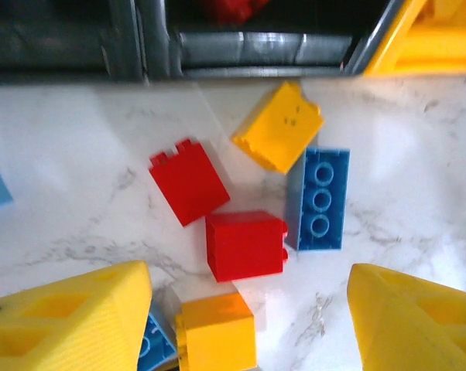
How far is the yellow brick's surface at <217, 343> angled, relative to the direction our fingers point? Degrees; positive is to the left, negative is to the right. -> -19
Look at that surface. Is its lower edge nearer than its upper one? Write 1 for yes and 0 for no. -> 0
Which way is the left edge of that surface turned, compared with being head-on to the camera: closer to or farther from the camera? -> Closer.
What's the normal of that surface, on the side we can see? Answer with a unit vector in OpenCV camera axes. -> [0.24, 0.09, -0.97]
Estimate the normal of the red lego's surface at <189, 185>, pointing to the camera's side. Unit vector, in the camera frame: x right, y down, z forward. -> [0.24, 0.11, -0.97]
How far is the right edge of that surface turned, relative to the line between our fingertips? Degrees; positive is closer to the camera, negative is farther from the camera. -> -17
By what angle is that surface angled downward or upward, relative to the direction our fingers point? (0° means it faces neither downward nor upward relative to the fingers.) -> Up by 23°.
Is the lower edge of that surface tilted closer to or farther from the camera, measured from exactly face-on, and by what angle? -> Farther by 7°.
